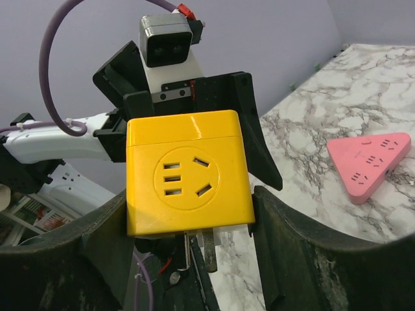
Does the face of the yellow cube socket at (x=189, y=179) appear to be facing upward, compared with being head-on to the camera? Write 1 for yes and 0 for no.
1
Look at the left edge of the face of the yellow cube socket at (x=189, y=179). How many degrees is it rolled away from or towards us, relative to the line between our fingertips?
1 degree towards
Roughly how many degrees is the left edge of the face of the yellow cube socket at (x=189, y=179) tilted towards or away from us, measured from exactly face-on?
4 degrees away
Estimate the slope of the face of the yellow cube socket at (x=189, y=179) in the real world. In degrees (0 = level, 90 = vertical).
47 degrees
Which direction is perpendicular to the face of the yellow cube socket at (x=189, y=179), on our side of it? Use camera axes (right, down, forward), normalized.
x=0.00, y=-0.34, z=-0.94
